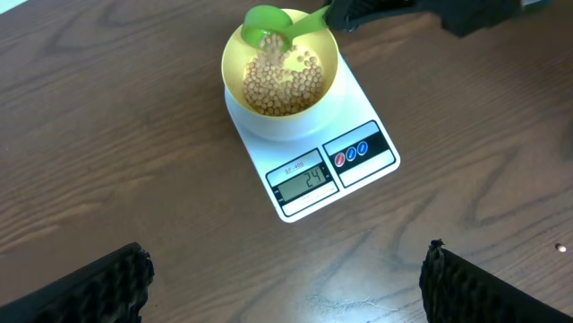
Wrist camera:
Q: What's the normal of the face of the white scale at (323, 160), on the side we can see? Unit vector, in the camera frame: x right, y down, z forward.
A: x=-0.04, y=-0.11, z=-0.99
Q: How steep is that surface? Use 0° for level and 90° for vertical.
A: 6°
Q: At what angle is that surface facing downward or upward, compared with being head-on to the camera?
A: Up by 7°
